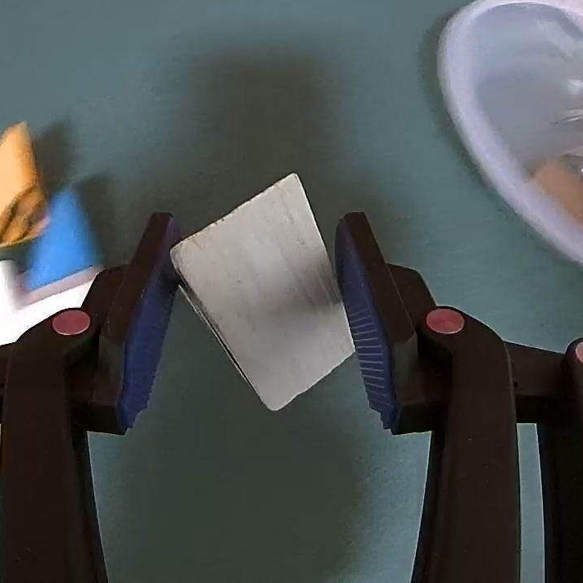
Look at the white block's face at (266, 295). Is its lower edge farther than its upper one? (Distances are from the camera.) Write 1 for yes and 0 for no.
1

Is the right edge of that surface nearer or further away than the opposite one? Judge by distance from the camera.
further away

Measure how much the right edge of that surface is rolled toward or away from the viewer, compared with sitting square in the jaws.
away from the viewer by 26°

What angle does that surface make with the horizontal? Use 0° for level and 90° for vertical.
42°

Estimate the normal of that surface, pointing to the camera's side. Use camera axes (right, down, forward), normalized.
(0.50, 0.25, -0.83)

